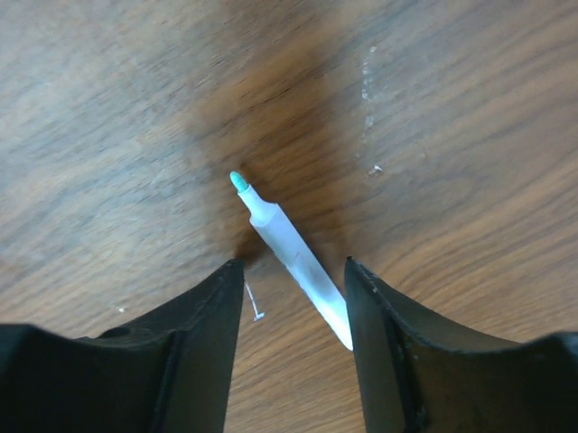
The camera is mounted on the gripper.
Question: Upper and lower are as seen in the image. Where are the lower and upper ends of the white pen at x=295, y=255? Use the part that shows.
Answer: x=360, y=342 and x=232, y=172

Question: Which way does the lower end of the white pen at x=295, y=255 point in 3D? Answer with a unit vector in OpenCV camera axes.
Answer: [0.51, 0.73, 0.46]

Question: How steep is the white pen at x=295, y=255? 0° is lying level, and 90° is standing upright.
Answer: 2 deg

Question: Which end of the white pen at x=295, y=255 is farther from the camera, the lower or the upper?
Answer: lower

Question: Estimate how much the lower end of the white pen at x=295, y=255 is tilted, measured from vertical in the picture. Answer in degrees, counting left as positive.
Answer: -37

